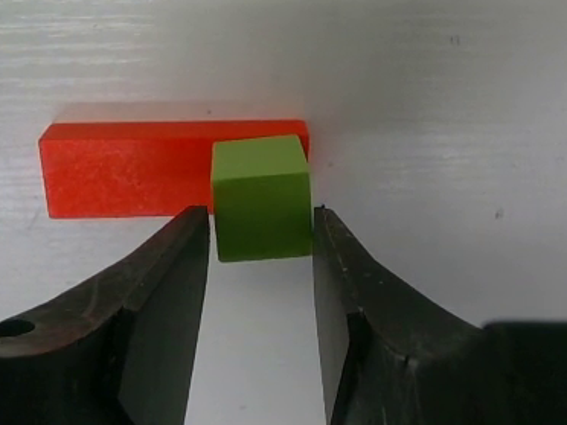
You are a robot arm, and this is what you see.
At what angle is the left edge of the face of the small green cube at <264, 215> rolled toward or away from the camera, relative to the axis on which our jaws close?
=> toward the camera by 5°
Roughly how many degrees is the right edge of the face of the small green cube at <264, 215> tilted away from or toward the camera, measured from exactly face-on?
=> away from the camera by 4°
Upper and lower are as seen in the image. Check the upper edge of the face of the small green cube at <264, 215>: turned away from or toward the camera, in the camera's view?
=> toward the camera
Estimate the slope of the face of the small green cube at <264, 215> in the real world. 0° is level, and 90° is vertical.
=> 4°
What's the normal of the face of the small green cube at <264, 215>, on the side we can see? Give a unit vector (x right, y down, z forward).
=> x=0.09, y=0.41, z=-0.91
